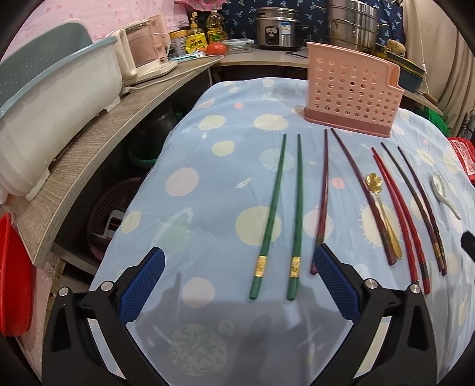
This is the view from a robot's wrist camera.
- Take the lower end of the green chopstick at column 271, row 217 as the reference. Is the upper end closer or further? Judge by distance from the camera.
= Further.
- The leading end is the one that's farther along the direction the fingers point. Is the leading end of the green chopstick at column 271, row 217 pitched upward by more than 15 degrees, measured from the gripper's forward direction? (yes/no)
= Yes.
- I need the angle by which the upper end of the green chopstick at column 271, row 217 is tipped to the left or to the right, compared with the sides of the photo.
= To the right by 11 degrees.
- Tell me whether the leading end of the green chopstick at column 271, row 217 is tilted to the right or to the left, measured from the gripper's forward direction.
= To the right.
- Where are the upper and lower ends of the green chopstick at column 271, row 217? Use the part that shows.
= column 285, row 134 and column 252, row 299
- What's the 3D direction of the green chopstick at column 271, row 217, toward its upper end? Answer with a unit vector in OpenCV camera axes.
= x=0.27, y=-0.76, z=0.60
